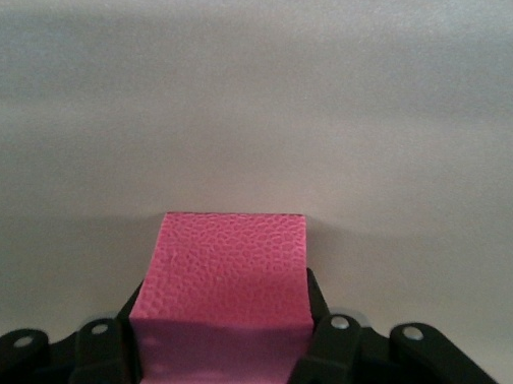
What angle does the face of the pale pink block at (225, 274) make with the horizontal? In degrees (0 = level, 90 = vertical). 84°
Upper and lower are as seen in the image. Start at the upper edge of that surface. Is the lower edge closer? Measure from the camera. yes
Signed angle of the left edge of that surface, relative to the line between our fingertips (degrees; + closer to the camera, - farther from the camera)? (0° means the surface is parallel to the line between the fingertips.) 0
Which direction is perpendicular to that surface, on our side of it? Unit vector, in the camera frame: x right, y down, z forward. [-0.01, -0.84, -0.55]
